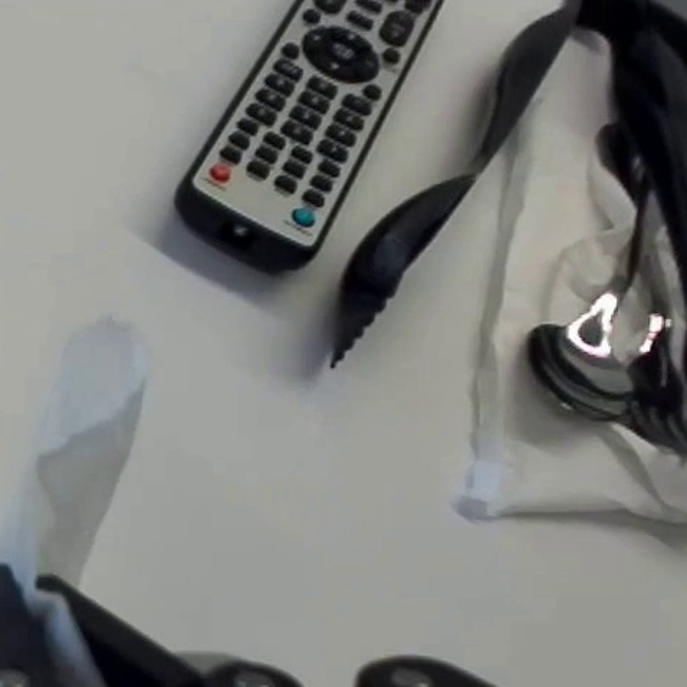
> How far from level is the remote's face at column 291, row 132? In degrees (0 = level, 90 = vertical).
0°
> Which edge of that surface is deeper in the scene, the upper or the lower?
upper
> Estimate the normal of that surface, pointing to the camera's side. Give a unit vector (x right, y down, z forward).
x=0.49, y=-0.58, z=-0.65
